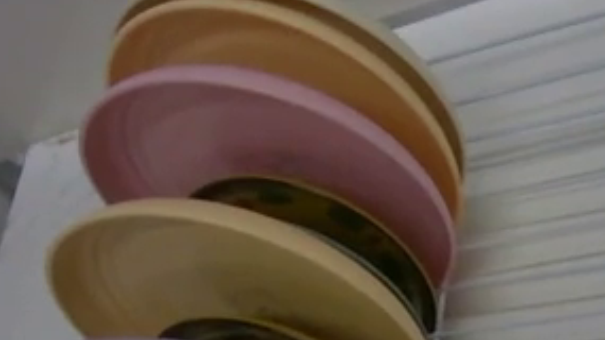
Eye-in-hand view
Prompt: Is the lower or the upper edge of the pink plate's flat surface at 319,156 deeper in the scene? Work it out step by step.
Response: Normal (right, down, forward): x=-0.35, y=0.71, z=-0.61
Result: Lower.

